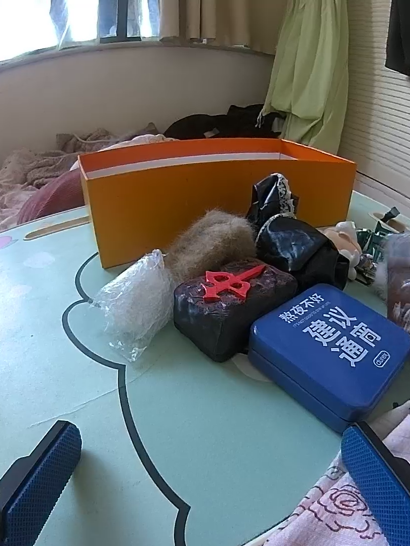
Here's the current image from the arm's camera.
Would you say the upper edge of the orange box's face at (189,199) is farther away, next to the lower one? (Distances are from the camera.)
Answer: Nope
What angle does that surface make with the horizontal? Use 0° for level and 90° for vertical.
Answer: 90 degrees
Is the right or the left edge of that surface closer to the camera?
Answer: Left
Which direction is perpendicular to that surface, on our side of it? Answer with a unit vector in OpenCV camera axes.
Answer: (0.40, 0.49, -0.77)
